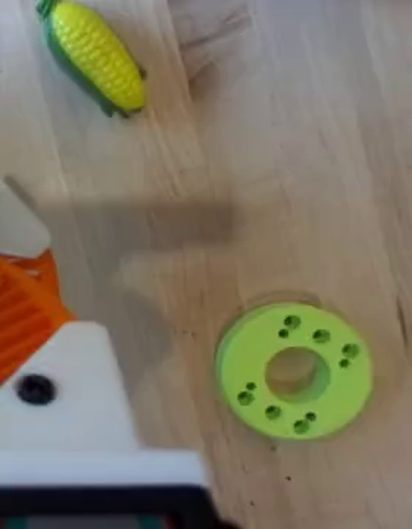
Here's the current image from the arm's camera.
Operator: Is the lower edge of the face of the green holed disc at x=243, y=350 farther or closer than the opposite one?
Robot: Farther.
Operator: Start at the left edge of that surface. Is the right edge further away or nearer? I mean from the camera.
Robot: Further away.
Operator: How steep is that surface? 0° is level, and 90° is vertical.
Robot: 1°.
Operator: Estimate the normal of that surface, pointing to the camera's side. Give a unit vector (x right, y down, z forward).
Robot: (0.25, 0.08, -0.96)
